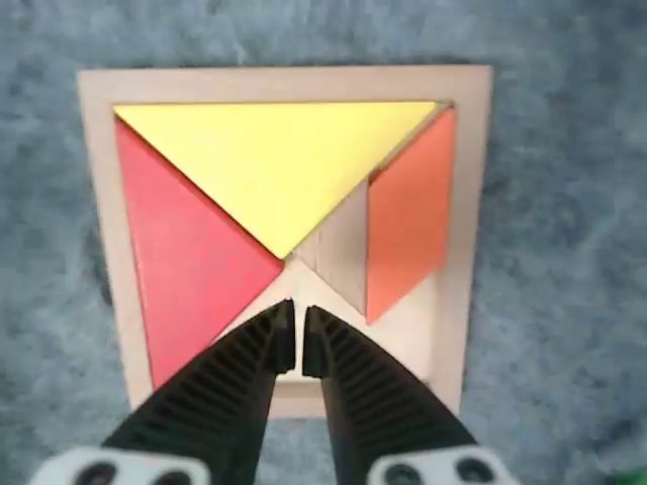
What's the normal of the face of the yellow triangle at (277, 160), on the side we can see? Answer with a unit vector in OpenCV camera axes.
x=-0.02, y=0.24, z=-0.97
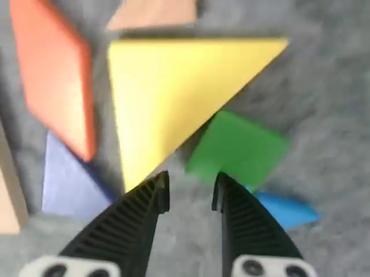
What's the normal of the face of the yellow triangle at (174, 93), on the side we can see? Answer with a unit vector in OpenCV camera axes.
x=-0.06, y=0.42, z=-0.90
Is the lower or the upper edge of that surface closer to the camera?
upper
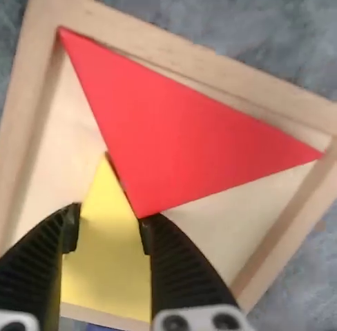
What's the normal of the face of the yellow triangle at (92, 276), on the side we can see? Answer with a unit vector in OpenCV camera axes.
x=0.20, y=0.50, z=-0.84
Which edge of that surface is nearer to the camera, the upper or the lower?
upper
